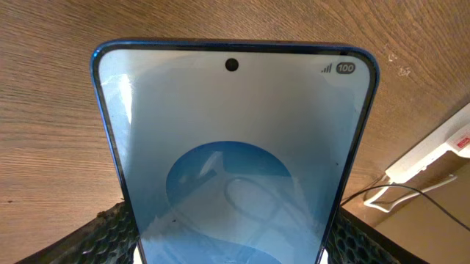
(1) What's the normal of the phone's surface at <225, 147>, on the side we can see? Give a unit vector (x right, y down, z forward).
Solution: x=-0.02, y=0.44, z=-0.90
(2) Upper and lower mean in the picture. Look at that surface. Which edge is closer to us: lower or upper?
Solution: Upper.
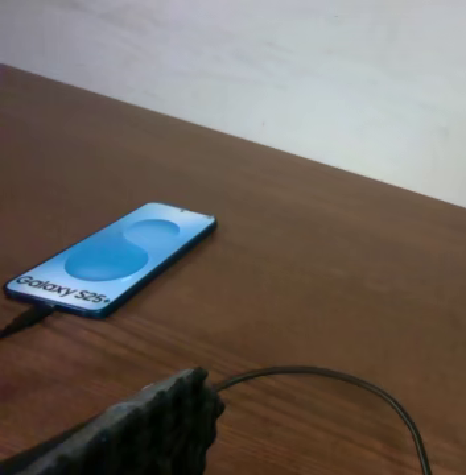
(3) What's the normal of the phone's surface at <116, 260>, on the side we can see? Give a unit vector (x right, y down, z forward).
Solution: x=0.00, y=-0.85, z=-0.52
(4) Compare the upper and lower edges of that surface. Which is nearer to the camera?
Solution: Lower.
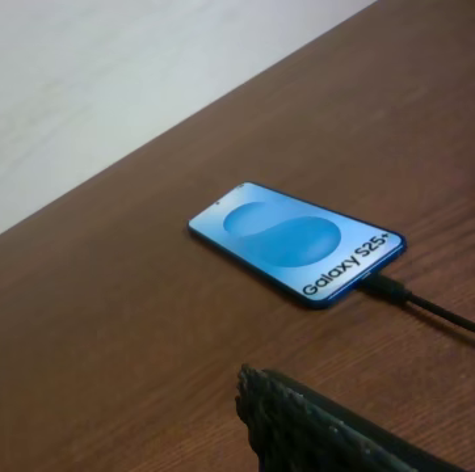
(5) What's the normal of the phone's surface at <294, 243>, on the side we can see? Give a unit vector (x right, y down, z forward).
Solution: x=-0.30, y=-0.73, z=-0.61
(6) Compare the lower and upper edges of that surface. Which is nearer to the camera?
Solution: Lower.
